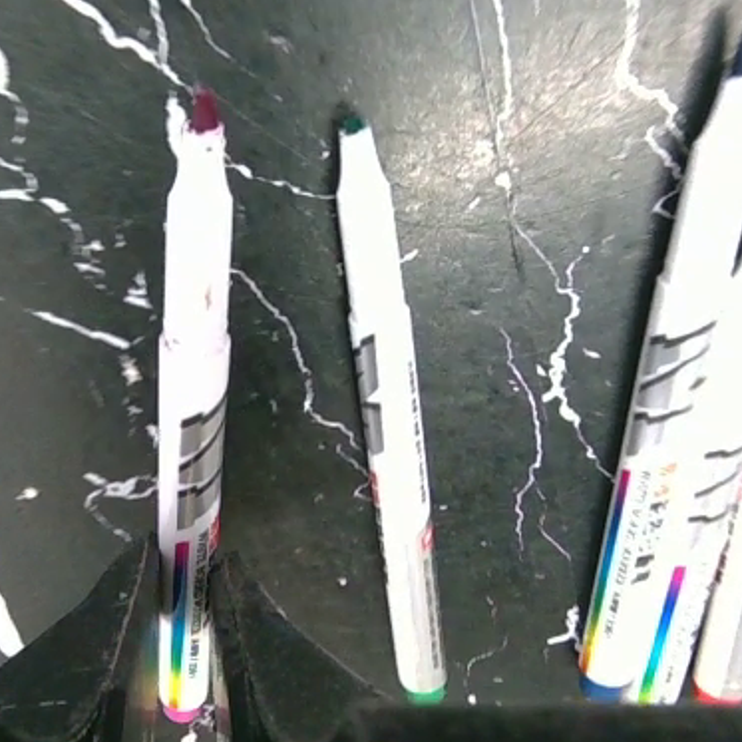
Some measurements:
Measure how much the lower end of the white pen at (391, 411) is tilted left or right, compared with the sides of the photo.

right by 7°

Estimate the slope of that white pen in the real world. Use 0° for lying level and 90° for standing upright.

2°

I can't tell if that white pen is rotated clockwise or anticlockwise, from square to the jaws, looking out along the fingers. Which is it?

anticlockwise

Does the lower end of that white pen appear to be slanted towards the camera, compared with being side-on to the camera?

no

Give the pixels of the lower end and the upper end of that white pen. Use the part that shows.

(427, 701) and (353, 115)

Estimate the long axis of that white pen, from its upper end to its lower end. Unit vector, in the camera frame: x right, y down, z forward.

(0.13, 0.87, 0.47)

